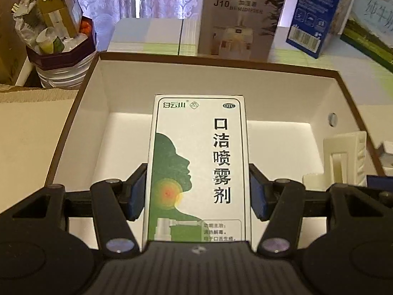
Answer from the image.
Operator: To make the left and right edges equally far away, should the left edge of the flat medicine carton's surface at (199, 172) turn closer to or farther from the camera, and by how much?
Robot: Turn it 1° farther from the camera.
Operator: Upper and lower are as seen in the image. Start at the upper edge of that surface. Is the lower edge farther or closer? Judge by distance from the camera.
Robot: Closer.
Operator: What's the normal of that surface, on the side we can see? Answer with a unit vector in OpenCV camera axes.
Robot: (0.01, -0.36, -0.93)
